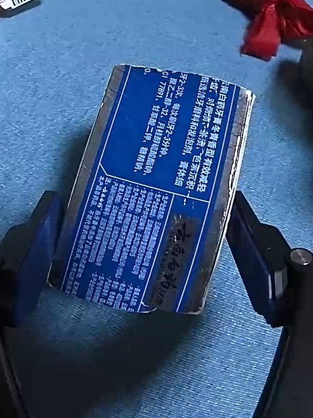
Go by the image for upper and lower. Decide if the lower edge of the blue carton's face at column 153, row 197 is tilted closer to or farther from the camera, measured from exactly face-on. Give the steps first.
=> Normal (right, down, forward): x=-0.11, y=-0.15, z=-0.98
Result: closer to the camera
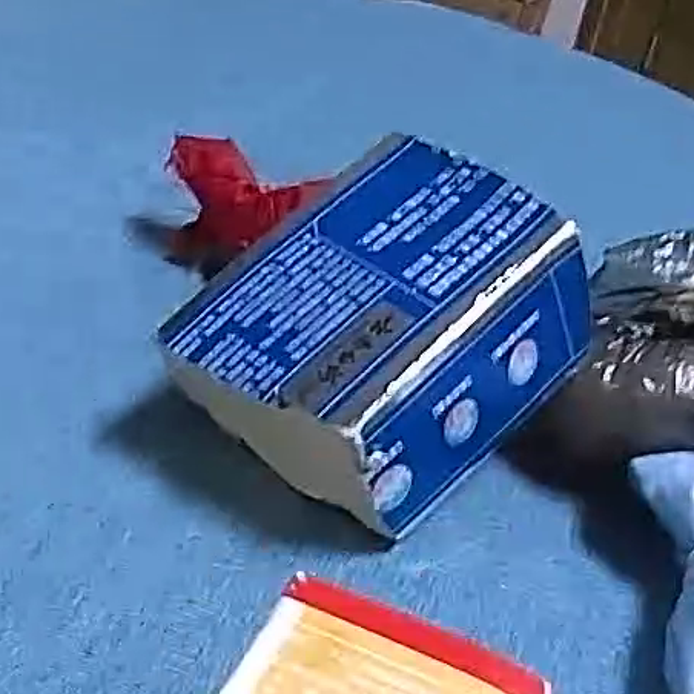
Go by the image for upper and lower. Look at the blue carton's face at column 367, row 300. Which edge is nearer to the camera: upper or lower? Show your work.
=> Normal (right, down, forward): x=-0.09, y=-0.60, z=-0.79
Result: the lower edge
